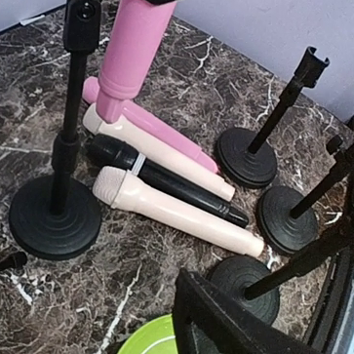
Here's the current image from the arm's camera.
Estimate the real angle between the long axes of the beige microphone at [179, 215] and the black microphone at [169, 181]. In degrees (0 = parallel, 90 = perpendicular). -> 6 degrees.
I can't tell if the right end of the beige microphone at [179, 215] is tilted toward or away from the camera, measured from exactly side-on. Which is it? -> Away.
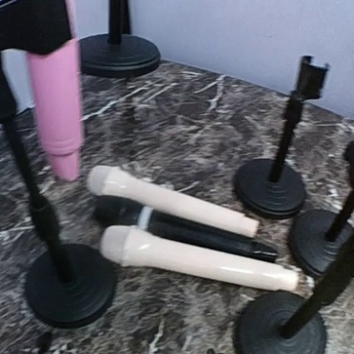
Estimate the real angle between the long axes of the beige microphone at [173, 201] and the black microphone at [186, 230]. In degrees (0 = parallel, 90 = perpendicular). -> 3 degrees.
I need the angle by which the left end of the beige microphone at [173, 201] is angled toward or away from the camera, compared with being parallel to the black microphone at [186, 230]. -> Away by 2 degrees.
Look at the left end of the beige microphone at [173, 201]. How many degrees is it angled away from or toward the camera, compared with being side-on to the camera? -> Away by 7 degrees.
